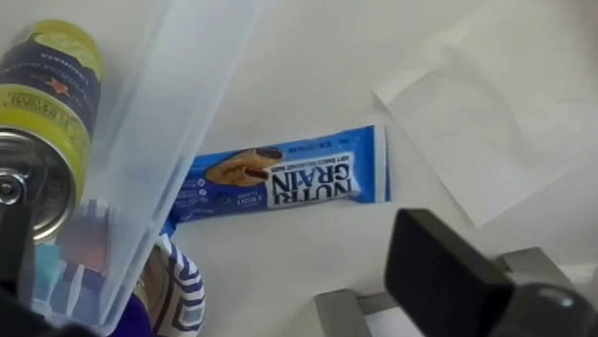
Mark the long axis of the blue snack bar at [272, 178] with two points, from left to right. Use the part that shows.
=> [165, 196] and [390, 159]
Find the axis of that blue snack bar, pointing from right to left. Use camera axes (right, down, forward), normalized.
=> [-0.98, 0.17, -0.12]
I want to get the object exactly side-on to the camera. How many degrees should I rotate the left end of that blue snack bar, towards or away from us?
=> turn it away from us by 5°
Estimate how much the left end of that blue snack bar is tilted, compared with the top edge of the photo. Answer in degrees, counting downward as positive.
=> 9
